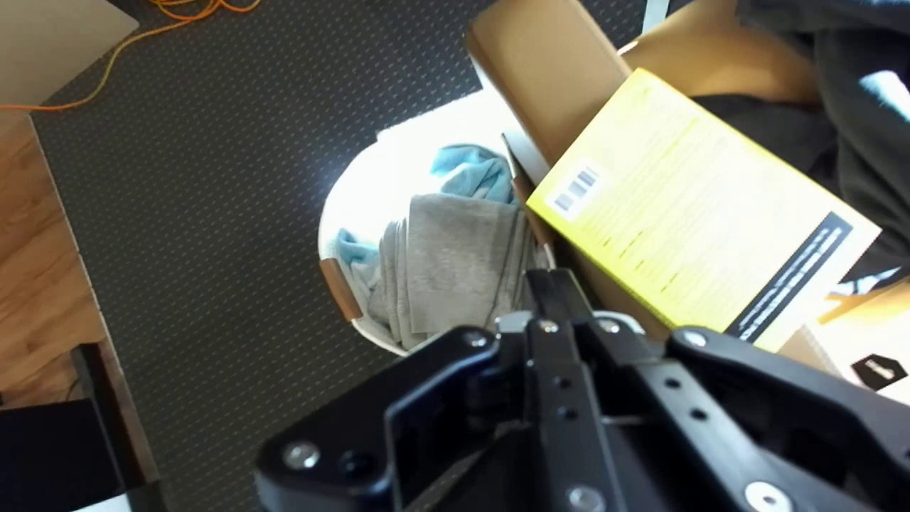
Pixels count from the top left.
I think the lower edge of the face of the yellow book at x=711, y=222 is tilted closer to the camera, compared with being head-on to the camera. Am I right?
Yes

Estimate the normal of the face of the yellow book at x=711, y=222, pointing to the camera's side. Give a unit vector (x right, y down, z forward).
x=-0.25, y=-0.10, z=-0.96

